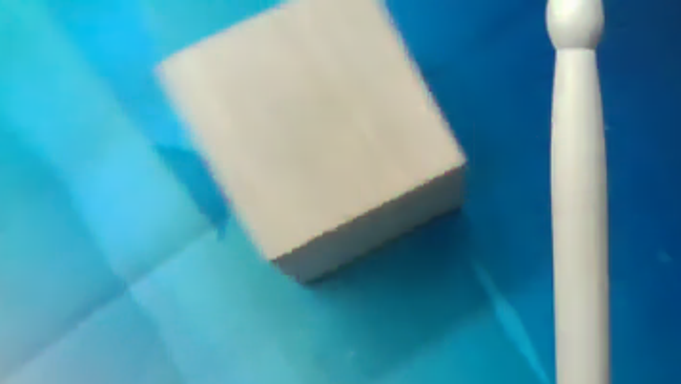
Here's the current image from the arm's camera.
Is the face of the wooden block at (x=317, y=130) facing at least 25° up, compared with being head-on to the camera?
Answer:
no
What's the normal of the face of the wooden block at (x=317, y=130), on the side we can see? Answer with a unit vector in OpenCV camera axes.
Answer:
[-0.17, -0.16, -0.97]
